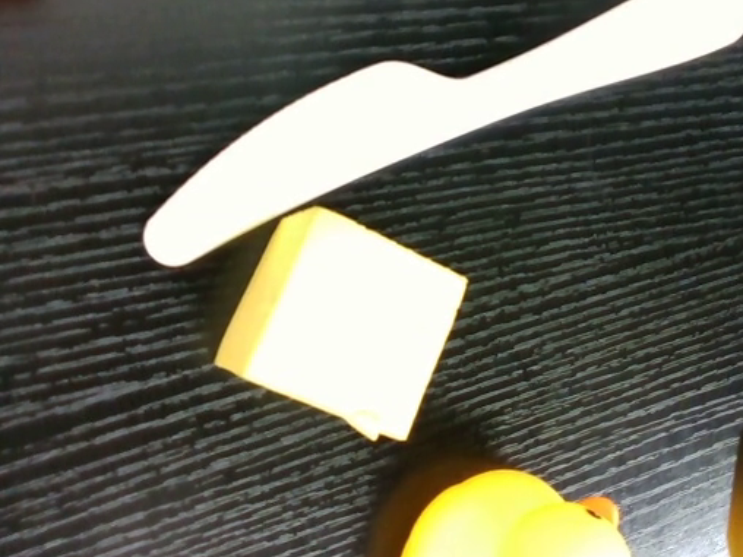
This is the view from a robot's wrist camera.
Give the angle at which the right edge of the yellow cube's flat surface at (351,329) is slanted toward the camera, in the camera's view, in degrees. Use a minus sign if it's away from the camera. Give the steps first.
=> Normal (right, down, forward): [0.32, -0.05, -0.95]
Result: -17
